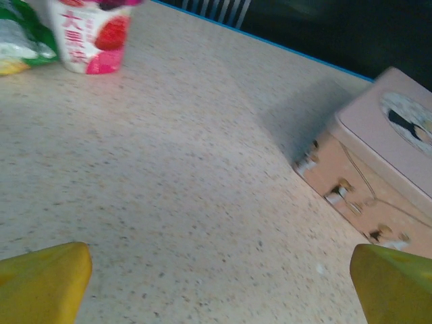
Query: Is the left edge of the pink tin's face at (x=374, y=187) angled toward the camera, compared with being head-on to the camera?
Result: No.
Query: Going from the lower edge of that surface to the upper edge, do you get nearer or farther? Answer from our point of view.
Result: Nearer.
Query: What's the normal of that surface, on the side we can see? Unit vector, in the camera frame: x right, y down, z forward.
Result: [-0.68, 0.45, -0.58]
